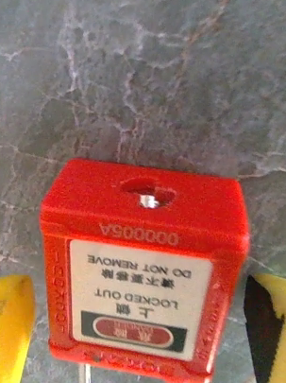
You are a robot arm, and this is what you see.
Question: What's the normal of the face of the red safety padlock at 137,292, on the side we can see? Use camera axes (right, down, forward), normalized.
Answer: x=-0.13, y=0.54, z=-0.83

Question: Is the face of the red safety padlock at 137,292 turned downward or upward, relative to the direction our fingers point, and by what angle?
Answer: down by 2°

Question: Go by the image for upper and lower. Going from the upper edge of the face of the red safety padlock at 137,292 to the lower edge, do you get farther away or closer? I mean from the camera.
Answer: farther away

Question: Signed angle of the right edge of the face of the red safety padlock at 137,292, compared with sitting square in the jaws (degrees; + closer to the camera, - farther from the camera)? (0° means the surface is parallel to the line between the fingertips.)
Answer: 8

